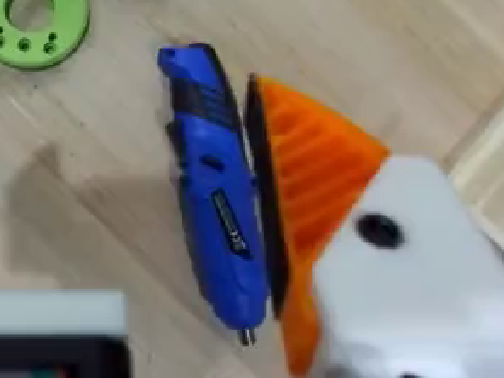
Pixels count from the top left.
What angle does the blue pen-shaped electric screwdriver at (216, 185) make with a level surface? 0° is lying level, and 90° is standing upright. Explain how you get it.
Ends: lower (244, 345); upper (191, 42)
Axis, upper to lower (right, down, forward): x=0.15, y=0.99, z=0.06
Up: x=0.30, y=0.04, z=-0.95
Result: 1 deg
